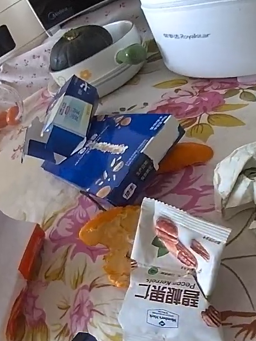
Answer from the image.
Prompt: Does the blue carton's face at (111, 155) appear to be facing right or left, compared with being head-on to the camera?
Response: left

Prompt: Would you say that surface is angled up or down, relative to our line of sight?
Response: up

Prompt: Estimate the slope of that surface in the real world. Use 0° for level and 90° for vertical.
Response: 10 degrees

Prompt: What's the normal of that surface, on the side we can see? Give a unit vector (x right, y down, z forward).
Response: (-0.59, -0.61, -0.53)

